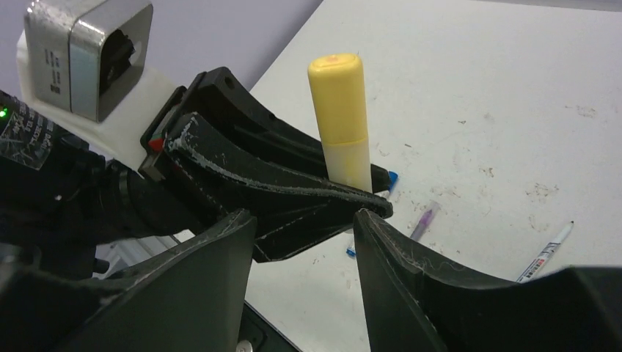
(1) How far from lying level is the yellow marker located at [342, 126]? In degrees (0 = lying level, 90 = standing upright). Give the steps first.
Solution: Ends: lower [349, 194]; upper [335, 54]
Axis, upper to lower (right, down, forward): x=0.15, y=0.71, z=0.69
Up: x=-0.34, y=-0.47, z=-0.82
Result: 71°
